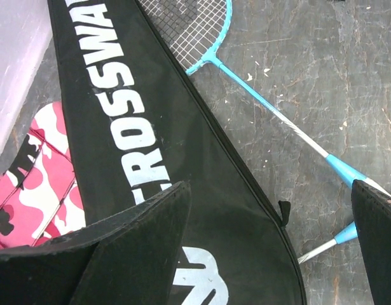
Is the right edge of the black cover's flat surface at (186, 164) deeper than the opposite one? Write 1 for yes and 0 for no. 0
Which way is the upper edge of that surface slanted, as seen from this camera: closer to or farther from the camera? farther
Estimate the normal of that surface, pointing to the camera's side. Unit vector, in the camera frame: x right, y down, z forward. [-0.23, -0.25, -0.94]
